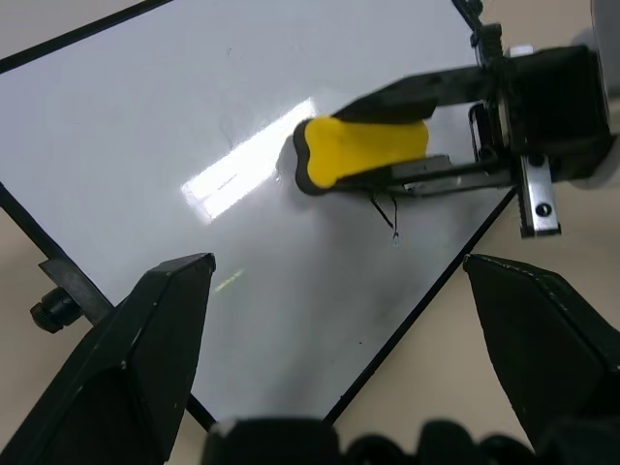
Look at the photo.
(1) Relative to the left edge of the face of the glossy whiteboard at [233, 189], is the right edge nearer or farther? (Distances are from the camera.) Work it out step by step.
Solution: Normal (right, down, forward): [0.39, -0.18, -0.90]
Result: Farther.
